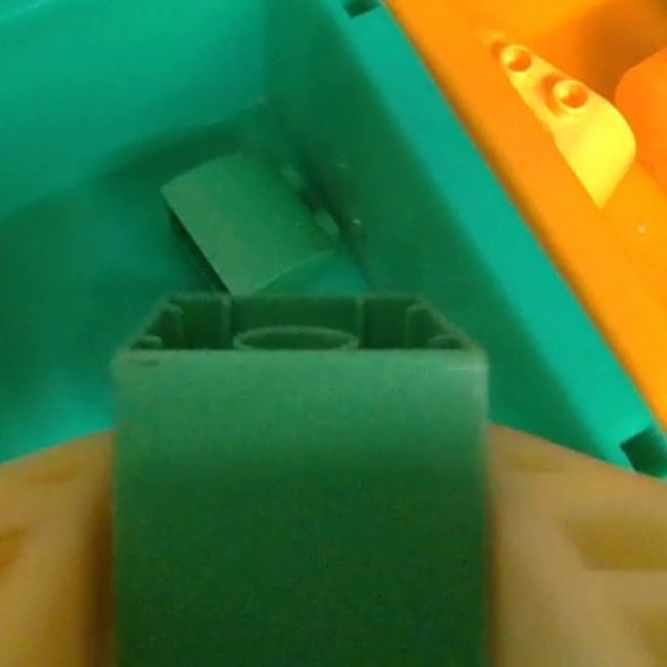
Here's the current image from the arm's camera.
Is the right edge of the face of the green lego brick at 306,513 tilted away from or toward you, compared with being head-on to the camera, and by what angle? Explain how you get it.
Normal (right, down, forward): x=0.10, y=0.24, z=-0.97
Result: 4° away from me
